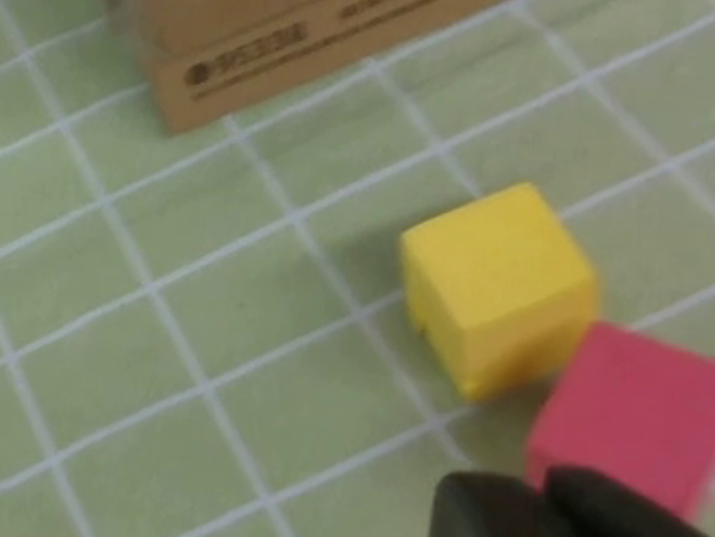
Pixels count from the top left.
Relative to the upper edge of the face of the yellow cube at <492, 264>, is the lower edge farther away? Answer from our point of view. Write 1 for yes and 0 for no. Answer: 0
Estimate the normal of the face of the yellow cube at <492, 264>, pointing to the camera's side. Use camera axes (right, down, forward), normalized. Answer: x=-0.09, y=-0.57, z=-0.82
